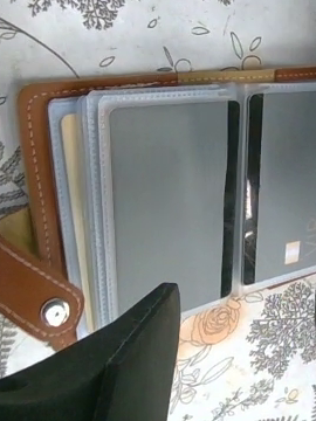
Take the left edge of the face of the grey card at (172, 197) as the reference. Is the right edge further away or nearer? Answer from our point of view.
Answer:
further away
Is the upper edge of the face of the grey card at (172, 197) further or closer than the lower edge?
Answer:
closer
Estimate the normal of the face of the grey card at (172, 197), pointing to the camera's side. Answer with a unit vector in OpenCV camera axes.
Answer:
(0.42, 0.30, -0.86)
